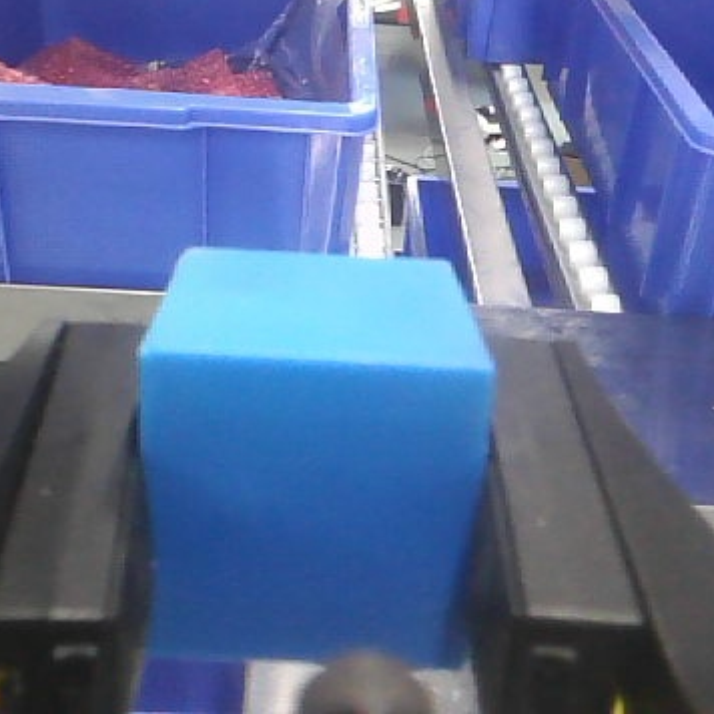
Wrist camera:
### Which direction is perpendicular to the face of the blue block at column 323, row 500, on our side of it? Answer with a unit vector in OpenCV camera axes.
(0.03, 0.62, -0.79)

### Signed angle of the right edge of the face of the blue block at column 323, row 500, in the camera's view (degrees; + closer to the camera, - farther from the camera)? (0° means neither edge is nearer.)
0

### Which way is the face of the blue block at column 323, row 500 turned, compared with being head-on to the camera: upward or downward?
Downward.

